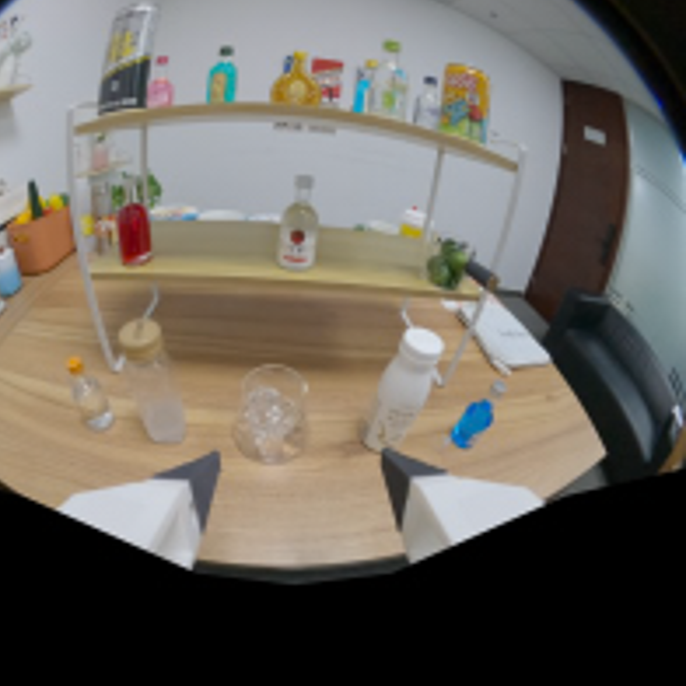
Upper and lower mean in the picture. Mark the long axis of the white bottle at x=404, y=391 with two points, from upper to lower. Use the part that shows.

x=427, y=330 and x=376, y=450

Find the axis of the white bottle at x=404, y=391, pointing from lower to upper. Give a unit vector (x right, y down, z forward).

x=0.19, y=-0.83, z=-0.52

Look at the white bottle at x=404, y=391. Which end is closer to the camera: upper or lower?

the upper end

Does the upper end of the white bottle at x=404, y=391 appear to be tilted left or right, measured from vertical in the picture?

right

